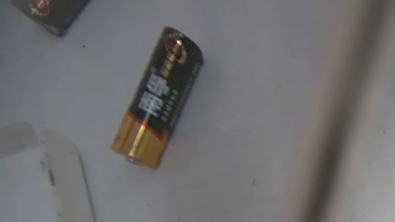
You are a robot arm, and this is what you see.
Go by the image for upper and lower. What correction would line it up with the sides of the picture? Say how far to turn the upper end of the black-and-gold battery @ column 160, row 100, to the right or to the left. Turn it to the left by 22 degrees
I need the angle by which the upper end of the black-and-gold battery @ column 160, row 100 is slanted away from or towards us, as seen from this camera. Away from us by 12 degrees
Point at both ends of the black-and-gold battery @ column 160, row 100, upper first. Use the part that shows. column 185, row 35 and column 135, row 162
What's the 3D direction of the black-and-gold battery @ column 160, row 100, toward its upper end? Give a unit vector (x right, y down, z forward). [0.43, -0.88, 0.22]
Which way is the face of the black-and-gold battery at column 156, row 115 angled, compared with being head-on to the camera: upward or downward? Upward
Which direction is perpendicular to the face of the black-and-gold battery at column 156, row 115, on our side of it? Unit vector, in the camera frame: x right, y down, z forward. [-0.01, -0.27, -0.96]
